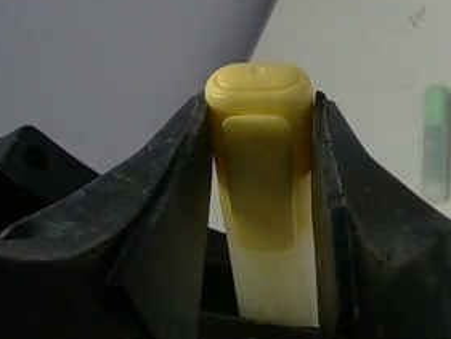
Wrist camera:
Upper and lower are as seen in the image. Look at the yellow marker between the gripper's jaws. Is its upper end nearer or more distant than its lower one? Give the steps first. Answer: Ends: upper x=259, y=62; lower x=276, y=330
Axis, lower to upper (right, down, forward): x=-0.09, y=-0.73, z=-0.68
Result: Nearer
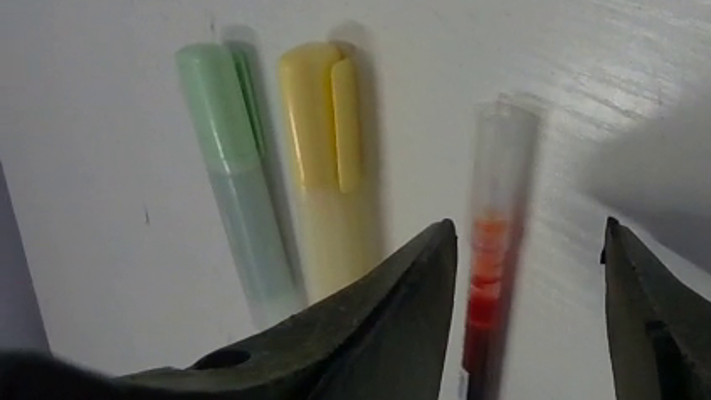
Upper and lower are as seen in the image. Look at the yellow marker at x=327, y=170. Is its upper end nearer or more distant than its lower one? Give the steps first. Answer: Ends: upper x=314, y=43; lower x=341, y=297
Axis, lower to upper (right, down, forward): x=-0.08, y=-0.84, z=-0.54
Result: Nearer
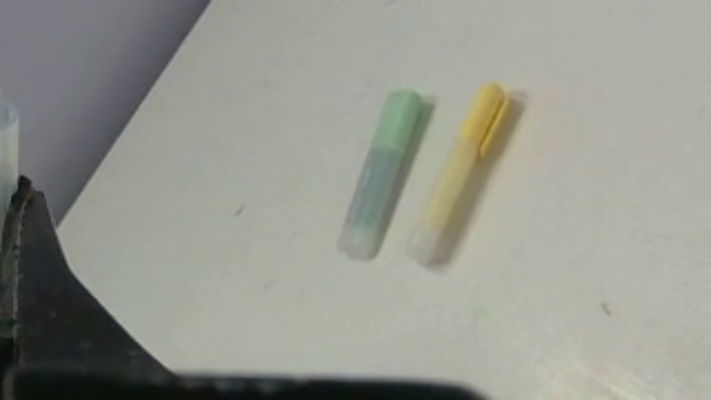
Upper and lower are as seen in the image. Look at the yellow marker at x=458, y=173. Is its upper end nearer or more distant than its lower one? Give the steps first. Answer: Ends: upper x=501, y=84; lower x=416, y=260
Axis, lower to upper (right, down, forward): x=0.43, y=-0.90, z=0.10
Result: More distant
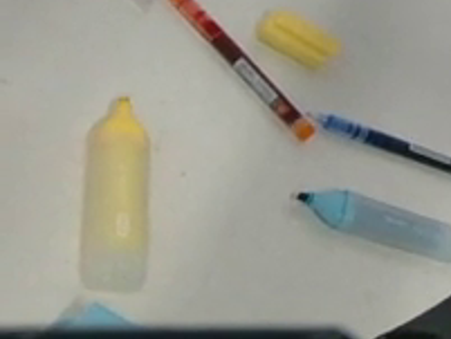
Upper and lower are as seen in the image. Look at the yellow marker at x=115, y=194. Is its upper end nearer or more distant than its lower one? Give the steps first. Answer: Ends: upper x=116, y=97; lower x=114, y=292
Axis, lower to upper (right, down, forward): x=-0.06, y=-0.89, z=0.46
Result: More distant
